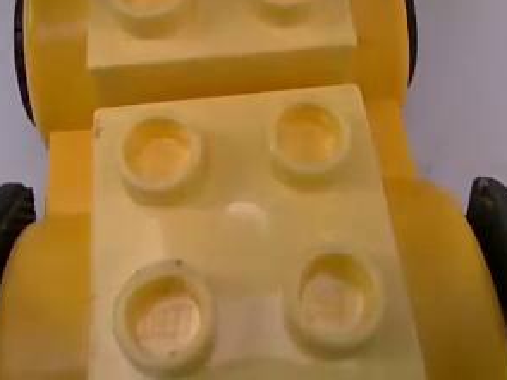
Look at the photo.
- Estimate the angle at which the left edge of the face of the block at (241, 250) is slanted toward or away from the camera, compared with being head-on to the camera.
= away by 1 deg
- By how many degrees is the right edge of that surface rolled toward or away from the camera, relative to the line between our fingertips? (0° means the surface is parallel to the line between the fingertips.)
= 0 deg
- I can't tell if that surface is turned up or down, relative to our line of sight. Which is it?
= up
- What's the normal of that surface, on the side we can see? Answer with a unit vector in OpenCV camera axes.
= [0.00, -0.28, -0.96]
